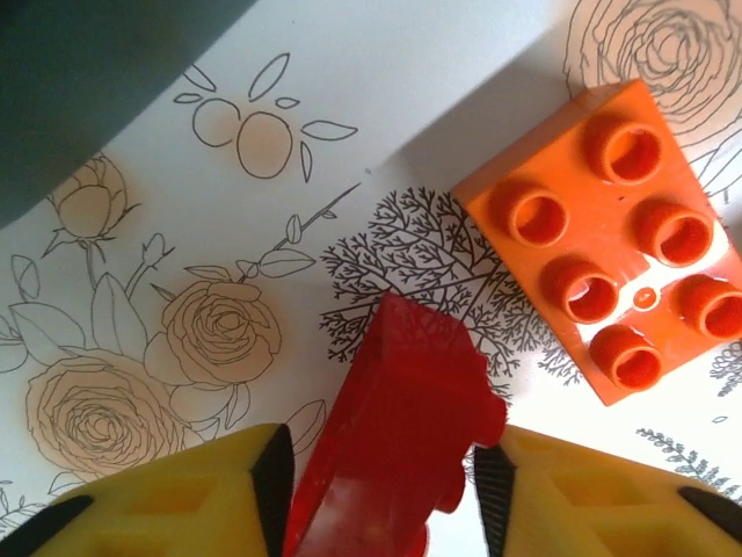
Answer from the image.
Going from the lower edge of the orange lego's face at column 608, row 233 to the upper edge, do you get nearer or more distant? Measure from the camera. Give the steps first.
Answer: Normal (right, down, forward): x=-0.05, y=0.32, z=-0.95
Result: Nearer.
